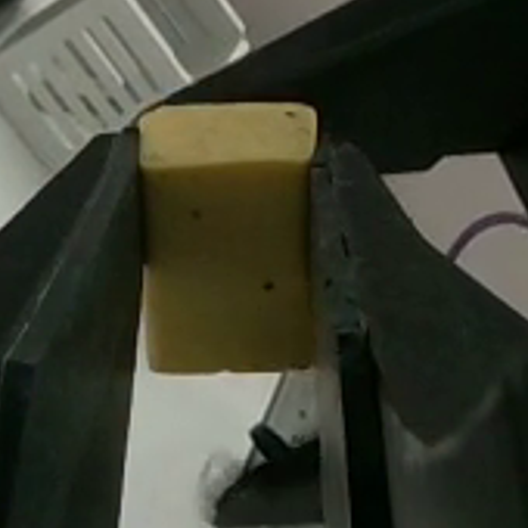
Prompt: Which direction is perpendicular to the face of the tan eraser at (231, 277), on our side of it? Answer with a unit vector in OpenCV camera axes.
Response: (0.06, 0.61, -0.79)

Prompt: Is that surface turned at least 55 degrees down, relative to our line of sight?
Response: No

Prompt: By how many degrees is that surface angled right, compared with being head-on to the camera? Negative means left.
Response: 3

